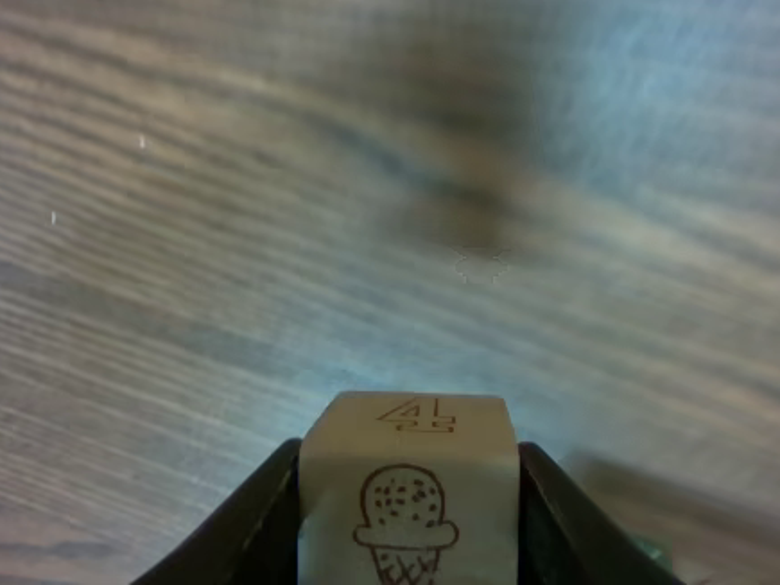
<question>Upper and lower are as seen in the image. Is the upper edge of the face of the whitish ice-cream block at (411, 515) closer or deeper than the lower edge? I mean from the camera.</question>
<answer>closer</answer>
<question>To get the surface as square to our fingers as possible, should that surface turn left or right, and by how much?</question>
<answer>turn it 3° right</answer>
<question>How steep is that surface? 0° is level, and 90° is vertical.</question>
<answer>12°</answer>
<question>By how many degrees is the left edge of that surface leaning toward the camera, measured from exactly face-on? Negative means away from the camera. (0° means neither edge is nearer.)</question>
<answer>-3</answer>
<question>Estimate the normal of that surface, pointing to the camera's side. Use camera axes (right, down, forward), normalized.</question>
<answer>[-0.09, 0.14, -0.99]</answer>
